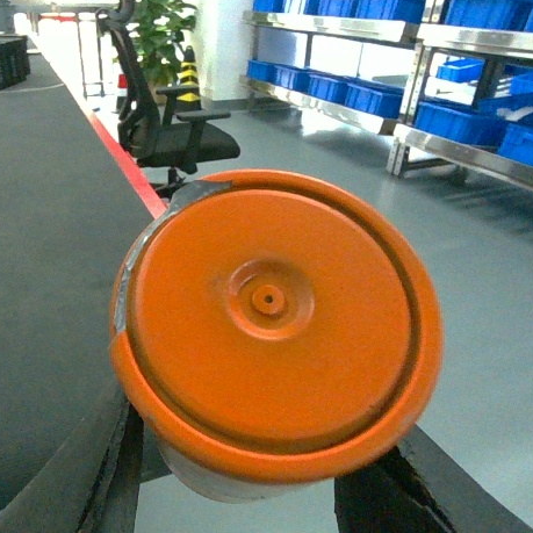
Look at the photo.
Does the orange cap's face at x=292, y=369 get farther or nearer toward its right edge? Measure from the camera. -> Farther.
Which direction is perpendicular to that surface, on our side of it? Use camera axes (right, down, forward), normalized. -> (0.14, -0.17, -0.97)
